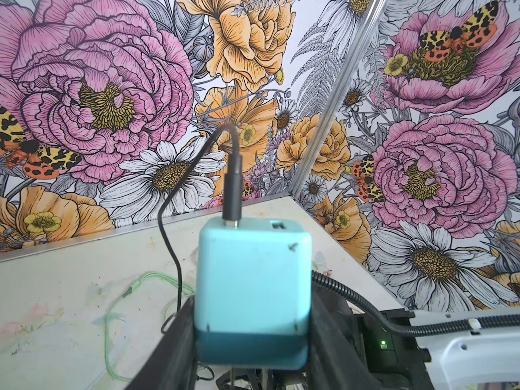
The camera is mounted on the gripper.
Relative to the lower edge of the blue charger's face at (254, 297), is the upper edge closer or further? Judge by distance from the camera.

closer

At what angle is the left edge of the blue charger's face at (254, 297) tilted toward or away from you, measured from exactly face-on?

0 degrees

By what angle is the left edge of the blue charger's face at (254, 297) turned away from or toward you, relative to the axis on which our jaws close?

away by 1 degree

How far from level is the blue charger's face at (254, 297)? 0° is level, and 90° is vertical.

61 degrees

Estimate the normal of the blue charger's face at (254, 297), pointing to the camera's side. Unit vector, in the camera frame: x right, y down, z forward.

(0.03, 0.07, -1.00)

